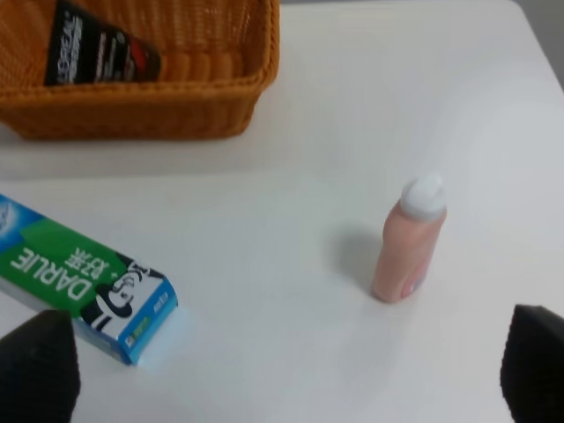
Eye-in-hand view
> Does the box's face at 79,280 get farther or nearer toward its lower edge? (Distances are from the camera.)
Nearer
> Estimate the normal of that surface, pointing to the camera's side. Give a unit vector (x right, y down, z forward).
[-0.03, -0.62, -0.78]
